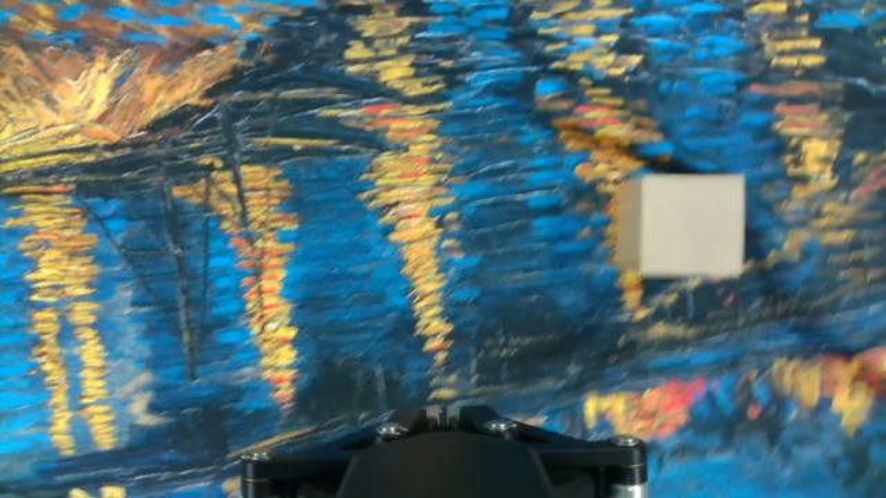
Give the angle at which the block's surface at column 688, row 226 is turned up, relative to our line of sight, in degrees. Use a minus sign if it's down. 3
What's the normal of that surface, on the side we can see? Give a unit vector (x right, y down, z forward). (-0.03, -0.02, -1.00)
